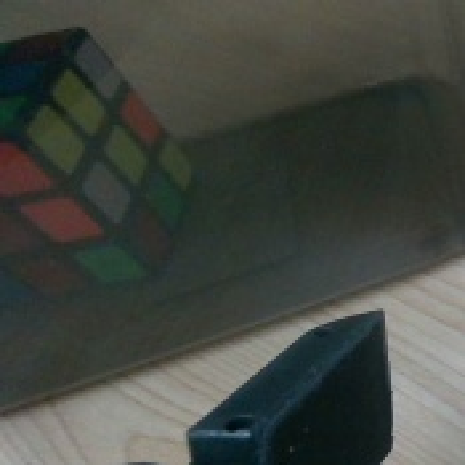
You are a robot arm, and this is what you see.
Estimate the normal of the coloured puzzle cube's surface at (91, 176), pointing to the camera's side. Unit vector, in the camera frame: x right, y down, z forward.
x=0.07, y=0.63, z=-0.77

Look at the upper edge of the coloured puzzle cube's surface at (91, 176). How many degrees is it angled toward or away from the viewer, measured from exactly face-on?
Toward by 36 deg

